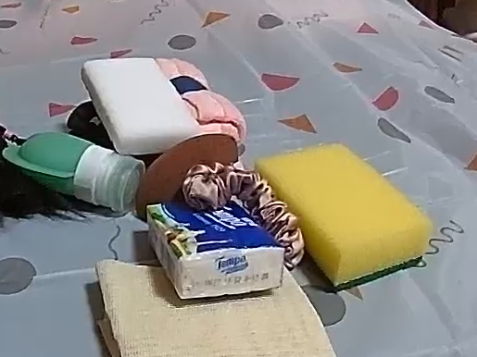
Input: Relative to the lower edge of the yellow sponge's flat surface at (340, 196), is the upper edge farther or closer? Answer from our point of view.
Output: farther
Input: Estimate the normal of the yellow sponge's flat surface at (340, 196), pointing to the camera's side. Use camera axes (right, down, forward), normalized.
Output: [0.05, -0.83, -0.55]
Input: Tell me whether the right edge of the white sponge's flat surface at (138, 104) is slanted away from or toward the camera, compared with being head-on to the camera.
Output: away
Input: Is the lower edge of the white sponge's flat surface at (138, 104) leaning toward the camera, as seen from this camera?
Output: yes
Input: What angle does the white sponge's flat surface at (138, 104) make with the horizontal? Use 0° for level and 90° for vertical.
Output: 13°
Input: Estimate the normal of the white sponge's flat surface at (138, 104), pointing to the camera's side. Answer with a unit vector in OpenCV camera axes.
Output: [0.25, -0.74, -0.63]
